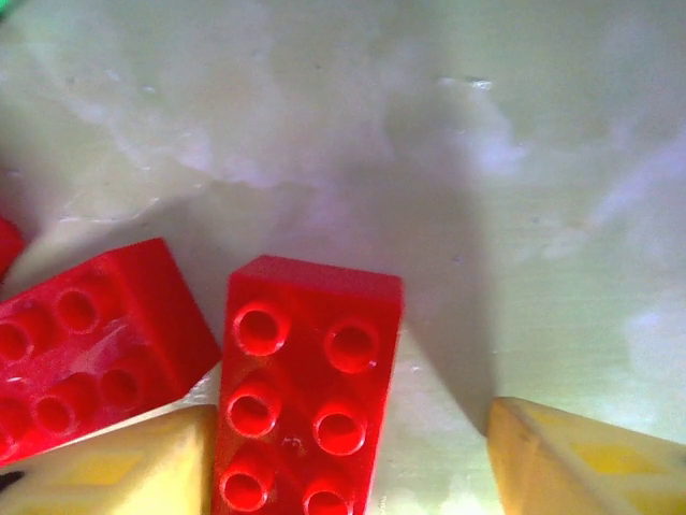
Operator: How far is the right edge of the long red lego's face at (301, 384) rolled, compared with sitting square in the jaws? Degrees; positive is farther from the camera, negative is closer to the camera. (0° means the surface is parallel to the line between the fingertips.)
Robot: -5
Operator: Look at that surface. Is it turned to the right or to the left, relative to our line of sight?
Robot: left
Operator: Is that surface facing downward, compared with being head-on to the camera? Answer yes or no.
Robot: yes
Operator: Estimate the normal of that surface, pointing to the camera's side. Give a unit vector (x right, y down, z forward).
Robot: x=-0.11, y=0.18, z=-0.98
